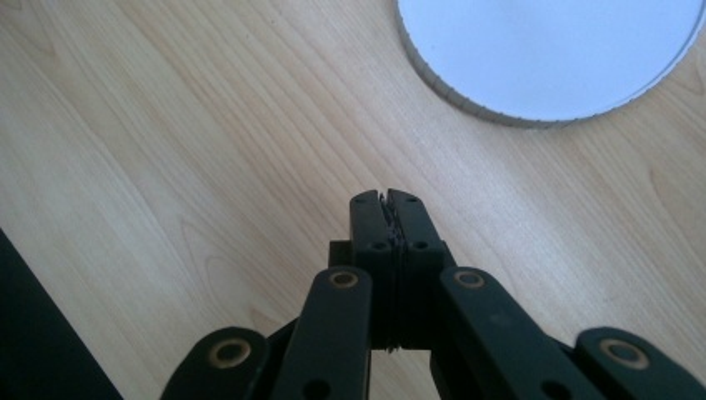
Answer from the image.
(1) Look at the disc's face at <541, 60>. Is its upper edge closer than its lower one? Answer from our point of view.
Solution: nope
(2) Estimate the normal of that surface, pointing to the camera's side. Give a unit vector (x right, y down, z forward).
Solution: x=-0.04, y=-0.09, z=-1.00
